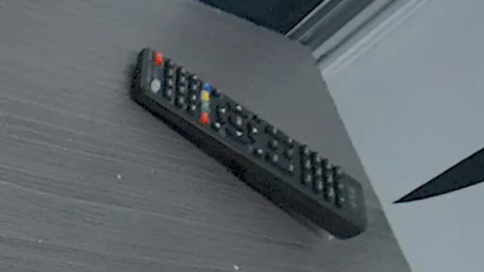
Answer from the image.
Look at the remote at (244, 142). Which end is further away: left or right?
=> right
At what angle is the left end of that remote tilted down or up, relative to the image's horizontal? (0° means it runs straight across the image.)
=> up by 34°
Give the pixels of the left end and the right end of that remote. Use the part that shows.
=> (130, 65) and (367, 226)
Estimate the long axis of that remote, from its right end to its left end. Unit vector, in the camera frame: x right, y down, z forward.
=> [-0.71, -0.56, -0.42]
